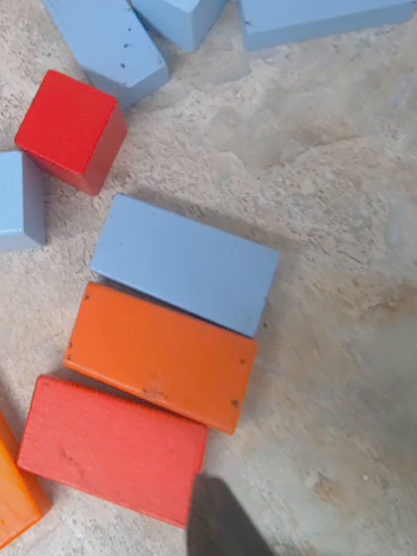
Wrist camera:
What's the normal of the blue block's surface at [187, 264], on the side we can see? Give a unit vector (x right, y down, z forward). [-0.01, -0.09, -1.00]
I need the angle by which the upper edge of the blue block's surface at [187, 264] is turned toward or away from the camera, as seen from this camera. away by 6°
